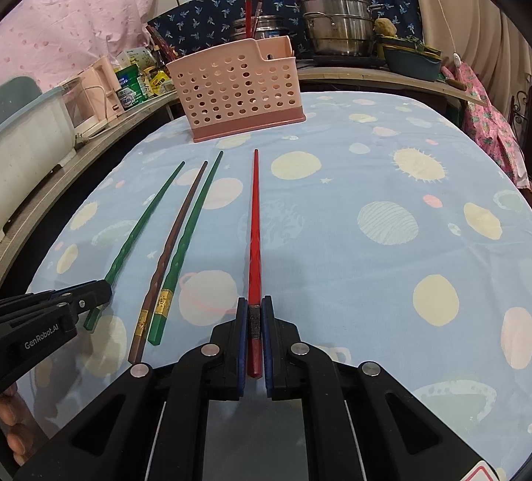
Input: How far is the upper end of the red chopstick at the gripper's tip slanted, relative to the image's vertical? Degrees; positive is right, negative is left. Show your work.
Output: Ends: upper (x=255, y=149); lower (x=255, y=378)
Result: 0
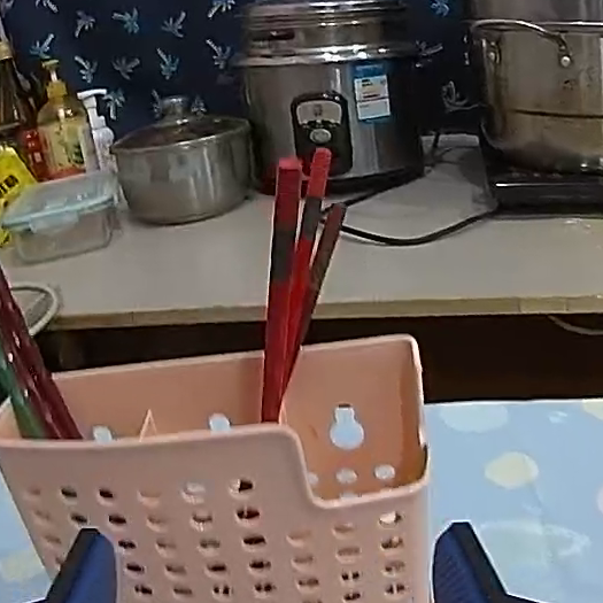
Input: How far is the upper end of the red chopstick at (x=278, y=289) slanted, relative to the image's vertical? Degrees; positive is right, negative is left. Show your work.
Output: Ends: upper (x=291, y=157); lower (x=266, y=421)
Result: 5
